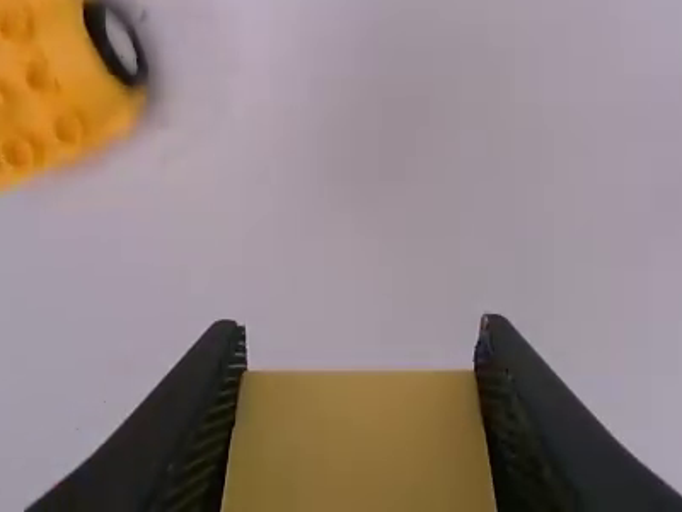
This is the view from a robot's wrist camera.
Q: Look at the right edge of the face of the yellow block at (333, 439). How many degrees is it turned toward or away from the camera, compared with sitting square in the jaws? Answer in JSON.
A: {"direction": "away", "degrees": 3}
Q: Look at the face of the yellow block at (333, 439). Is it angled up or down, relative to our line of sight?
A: up
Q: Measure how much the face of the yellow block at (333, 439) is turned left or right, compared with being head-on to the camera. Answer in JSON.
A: {"direction": "right", "degrees": 1}
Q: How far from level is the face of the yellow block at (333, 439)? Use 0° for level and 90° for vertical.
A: 58°
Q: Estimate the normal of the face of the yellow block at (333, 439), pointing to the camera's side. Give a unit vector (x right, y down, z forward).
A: (0.02, -0.57, -0.82)
